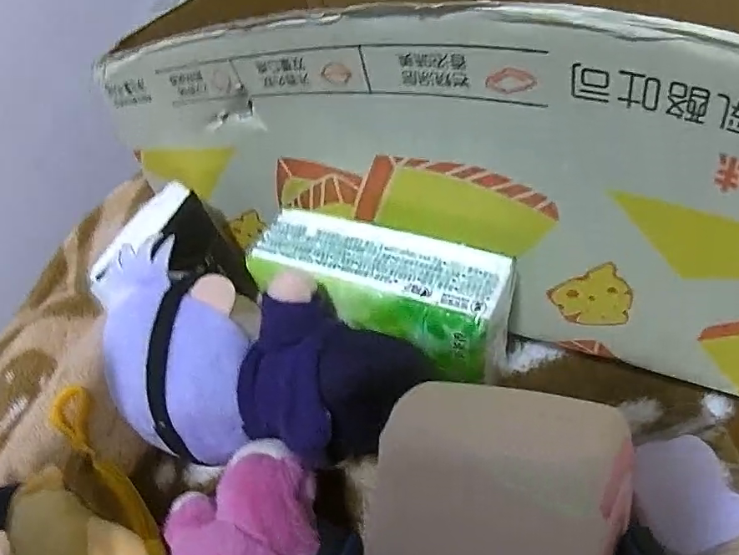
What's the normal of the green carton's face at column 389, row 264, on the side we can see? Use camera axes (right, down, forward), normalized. [-0.16, -0.62, -0.77]
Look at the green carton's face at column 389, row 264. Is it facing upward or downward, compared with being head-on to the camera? upward
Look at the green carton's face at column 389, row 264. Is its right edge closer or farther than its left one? closer
